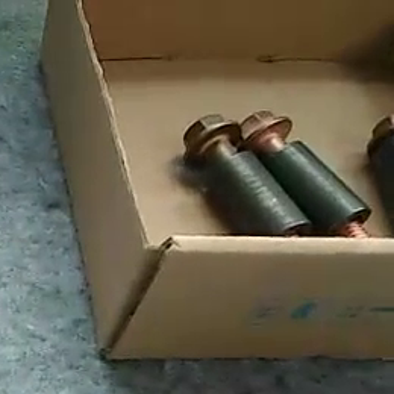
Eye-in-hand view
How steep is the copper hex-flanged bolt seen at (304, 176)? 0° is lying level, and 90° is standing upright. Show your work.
Ends: lower (363, 238); upper (247, 116)
Axis, upper to lower (right, down, forward): x=0.57, y=0.71, z=-0.41
Up: x=0.31, y=-0.69, z=-0.65
Result: 2 deg
